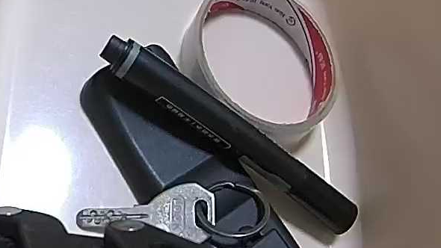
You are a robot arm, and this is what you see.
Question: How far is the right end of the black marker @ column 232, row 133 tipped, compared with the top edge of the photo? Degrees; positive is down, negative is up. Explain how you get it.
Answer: Ends: right column 353, row 223; left column 105, row 46
Result: 36

